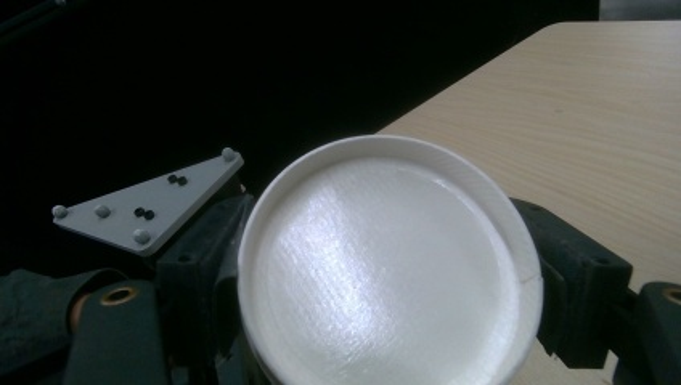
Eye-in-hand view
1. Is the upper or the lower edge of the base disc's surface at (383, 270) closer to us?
Lower.
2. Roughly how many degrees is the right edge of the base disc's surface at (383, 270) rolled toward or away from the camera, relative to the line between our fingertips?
0°.
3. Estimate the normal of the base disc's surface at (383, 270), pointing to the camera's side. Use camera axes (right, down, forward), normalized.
x=0.01, y=-0.47, z=-0.88
